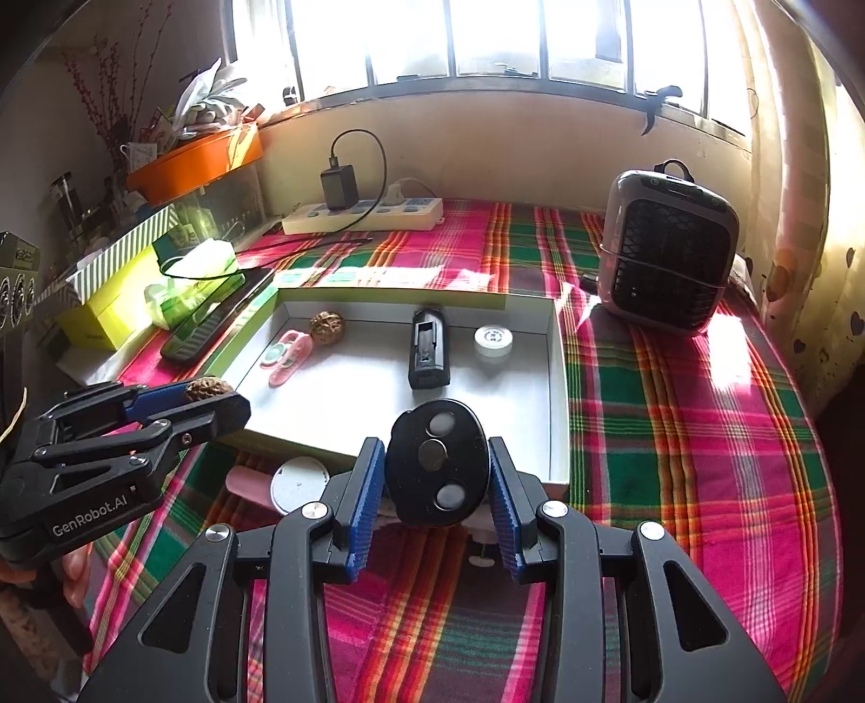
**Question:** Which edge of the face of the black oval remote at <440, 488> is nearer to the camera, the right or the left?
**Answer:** right

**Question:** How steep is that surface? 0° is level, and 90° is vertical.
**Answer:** 31 degrees

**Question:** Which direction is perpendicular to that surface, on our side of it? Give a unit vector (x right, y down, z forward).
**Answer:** (-0.31, -0.29, -0.91)

